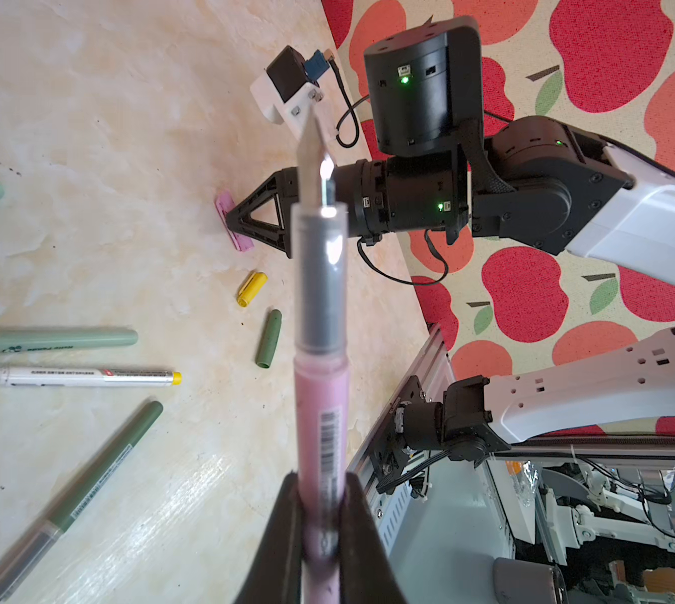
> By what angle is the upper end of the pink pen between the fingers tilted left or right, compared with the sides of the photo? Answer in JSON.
{"direction": "left", "degrees": 1}
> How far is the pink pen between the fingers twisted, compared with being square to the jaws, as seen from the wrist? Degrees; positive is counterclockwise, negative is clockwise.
1
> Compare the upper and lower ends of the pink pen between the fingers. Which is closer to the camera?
The upper end
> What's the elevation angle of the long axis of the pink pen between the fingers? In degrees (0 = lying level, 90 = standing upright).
23°
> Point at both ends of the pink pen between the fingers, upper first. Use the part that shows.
(313, 113) and (325, 603)
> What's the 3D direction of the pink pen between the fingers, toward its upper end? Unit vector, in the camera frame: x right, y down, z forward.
x=-0.01, y=-0.94, z=-0.35
